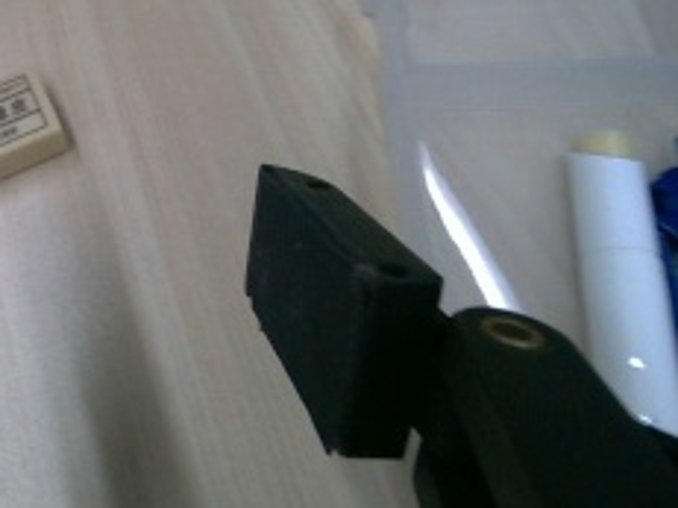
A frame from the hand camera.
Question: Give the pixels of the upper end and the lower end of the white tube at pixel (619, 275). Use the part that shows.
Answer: (606, 134) and (633, 426)

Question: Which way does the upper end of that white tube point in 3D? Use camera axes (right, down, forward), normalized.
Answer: [0.10, -0.95, 0.31]

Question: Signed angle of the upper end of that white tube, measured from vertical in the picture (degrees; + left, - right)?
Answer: 5

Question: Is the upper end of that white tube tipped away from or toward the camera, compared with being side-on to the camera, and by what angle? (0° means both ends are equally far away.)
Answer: Away from the camera by 19 degrees.

